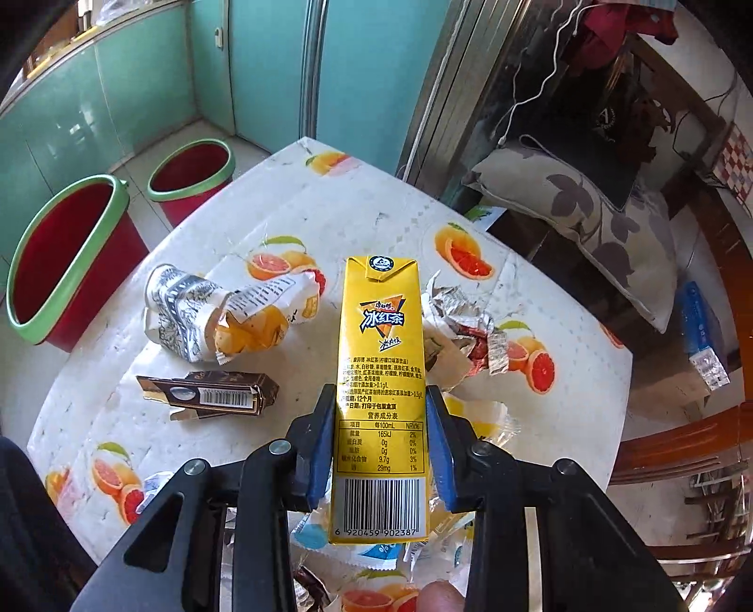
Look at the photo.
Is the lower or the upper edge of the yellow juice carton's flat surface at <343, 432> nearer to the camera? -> The lower edge
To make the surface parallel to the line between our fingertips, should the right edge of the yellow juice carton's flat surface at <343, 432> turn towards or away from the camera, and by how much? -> Turn it 7° towards the camera
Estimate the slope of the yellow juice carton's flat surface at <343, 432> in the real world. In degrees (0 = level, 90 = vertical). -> 9°
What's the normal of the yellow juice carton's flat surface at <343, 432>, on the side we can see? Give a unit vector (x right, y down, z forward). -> (0.12, -0.58, -0.81)
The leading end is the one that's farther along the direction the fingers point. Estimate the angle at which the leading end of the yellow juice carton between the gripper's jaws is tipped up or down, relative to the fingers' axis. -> 42° up
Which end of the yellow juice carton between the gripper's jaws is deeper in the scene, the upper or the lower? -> The upper end
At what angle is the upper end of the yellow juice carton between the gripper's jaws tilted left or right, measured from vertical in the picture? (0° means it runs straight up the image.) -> 0°
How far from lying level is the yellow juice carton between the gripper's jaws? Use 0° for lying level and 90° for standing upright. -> 9°
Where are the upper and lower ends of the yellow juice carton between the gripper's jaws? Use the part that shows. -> <380, 255> and <379, 544>
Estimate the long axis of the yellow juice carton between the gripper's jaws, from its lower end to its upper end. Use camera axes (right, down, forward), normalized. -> (0.01, -0.81, 0.58)
